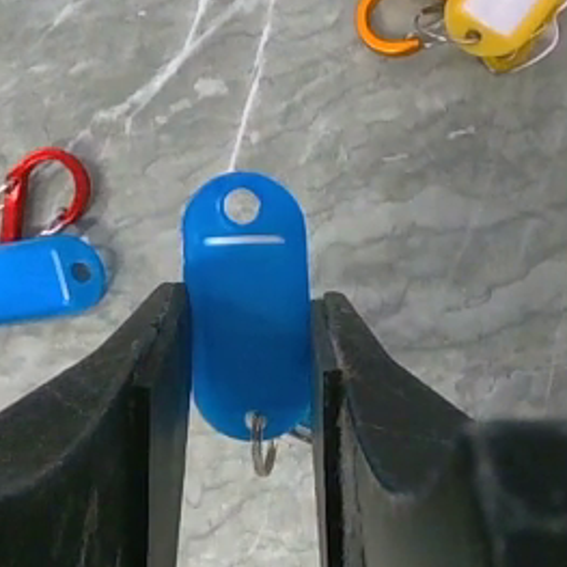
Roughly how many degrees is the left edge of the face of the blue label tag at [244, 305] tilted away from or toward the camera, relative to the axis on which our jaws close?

away from the camera by 2°

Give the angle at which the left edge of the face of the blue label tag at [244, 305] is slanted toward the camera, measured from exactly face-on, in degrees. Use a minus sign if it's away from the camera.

-5

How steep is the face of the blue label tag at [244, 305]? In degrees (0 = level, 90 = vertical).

16°

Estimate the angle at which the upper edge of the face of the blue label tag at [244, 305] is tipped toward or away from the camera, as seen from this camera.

toward the camera by 12°

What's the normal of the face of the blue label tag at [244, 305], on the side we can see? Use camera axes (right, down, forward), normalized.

[-0.04, 0.18, -0.98]

